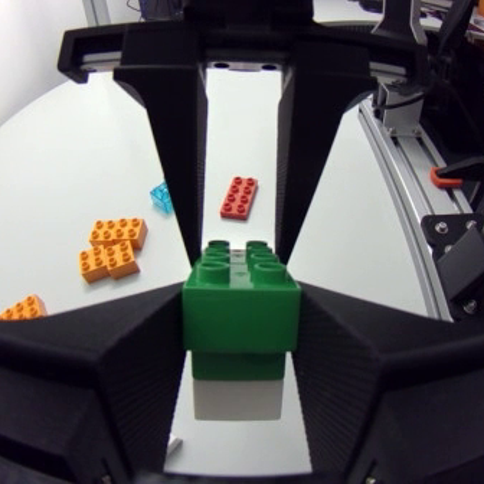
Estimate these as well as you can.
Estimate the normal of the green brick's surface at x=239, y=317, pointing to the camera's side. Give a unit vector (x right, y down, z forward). (0.01, 0.16, -0.99)
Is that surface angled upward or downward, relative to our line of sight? down
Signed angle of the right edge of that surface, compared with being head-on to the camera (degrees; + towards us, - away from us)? 0
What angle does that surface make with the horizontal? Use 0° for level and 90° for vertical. 49°
